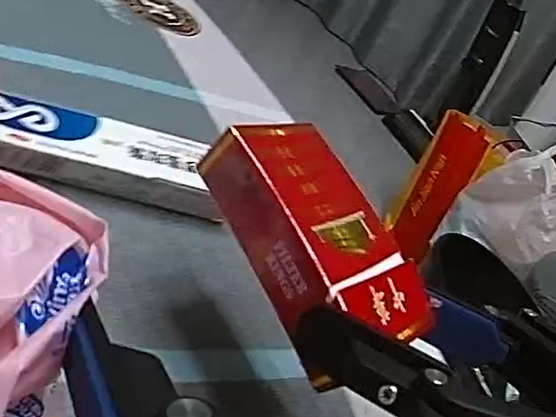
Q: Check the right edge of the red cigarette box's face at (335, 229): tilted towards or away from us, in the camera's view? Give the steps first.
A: Normal (right, down, forward): (0.62, -0.57, -0.54)
Result: away
